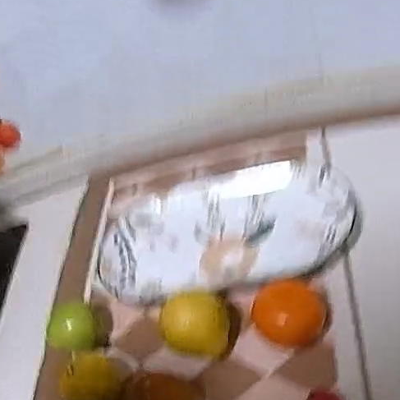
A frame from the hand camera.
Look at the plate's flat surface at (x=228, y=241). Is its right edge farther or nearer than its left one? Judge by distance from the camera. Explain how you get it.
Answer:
Normal (right, down, forward): [-0.32, -0.72, -0.62]
Result: nearer
